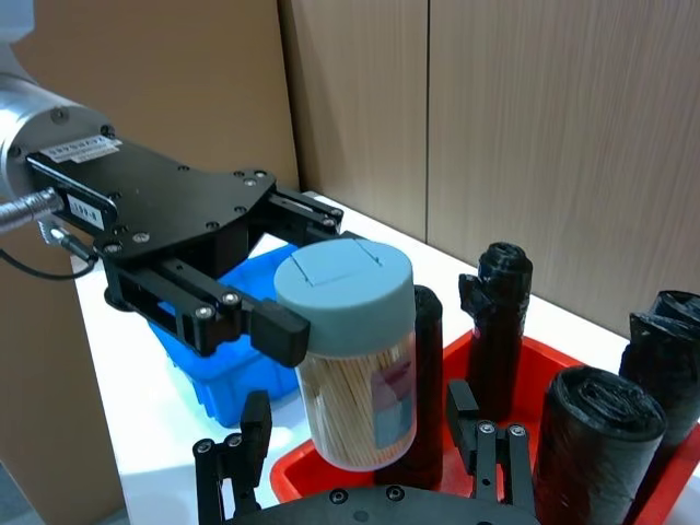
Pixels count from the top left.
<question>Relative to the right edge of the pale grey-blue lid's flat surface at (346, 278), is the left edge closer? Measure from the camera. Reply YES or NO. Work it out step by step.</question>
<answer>Normal (right, down, forward): (-0.11, -0.86, -0.50)
Result: NO</answer>
